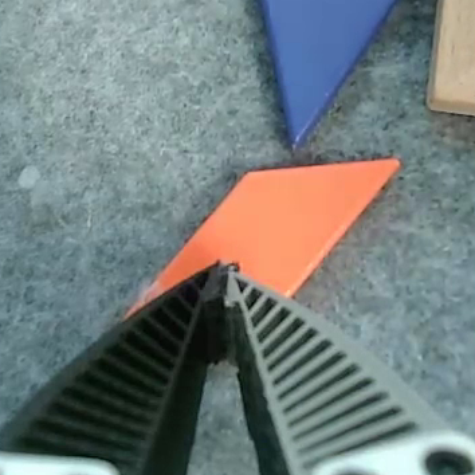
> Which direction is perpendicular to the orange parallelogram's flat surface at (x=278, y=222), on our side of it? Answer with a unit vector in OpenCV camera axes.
(-0.16, -0.10, -0.98)
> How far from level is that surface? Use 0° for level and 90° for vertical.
1 deg
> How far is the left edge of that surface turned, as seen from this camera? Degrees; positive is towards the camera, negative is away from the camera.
-5
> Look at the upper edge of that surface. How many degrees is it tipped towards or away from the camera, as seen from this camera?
7 deg away
